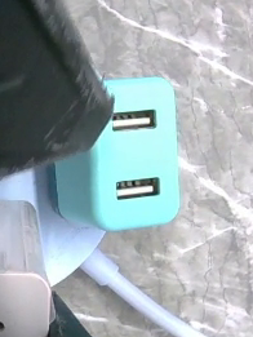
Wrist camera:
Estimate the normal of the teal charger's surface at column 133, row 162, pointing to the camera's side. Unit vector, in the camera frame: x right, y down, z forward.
[0.38, 0.06, -0.92]
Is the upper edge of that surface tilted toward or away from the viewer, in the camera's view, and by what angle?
3° toward
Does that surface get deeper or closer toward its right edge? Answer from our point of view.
deeper
